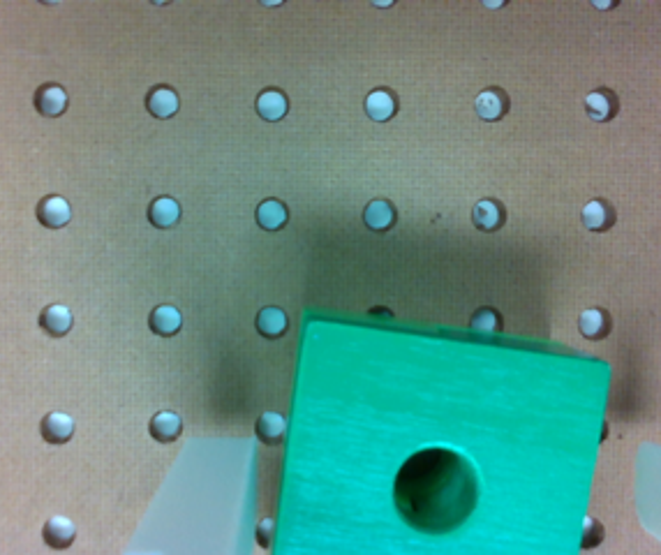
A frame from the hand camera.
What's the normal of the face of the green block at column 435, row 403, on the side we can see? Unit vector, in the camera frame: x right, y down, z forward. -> [0.06, 0.05, -1.00]
